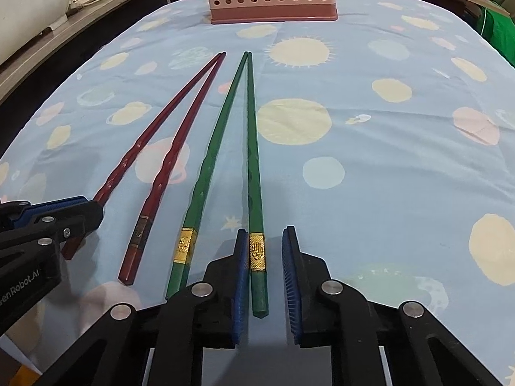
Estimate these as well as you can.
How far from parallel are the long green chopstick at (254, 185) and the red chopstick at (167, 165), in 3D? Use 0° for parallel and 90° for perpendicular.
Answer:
10°
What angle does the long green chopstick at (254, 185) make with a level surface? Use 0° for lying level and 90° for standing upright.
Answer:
1°
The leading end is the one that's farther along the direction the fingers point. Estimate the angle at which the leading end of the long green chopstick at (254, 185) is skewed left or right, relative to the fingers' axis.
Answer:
4° left
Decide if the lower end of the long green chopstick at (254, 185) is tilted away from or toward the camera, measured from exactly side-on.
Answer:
toward
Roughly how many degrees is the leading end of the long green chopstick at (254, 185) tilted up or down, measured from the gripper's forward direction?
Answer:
35° up
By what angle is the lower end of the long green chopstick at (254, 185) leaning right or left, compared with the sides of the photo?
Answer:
2° right
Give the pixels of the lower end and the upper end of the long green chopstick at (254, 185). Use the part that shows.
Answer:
(261, 317) and (249, 52)
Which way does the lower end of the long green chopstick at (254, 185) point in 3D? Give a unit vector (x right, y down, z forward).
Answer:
[0.04, 0.81, -0.59]
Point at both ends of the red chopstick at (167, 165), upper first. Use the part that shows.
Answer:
(225, 52) and (124, 284)
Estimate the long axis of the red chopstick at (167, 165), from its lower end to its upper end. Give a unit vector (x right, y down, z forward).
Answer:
[0.14, -0.82, 0.56]
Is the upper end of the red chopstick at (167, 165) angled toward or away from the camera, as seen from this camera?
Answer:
away
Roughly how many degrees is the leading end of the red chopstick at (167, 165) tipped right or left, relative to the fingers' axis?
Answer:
8° right
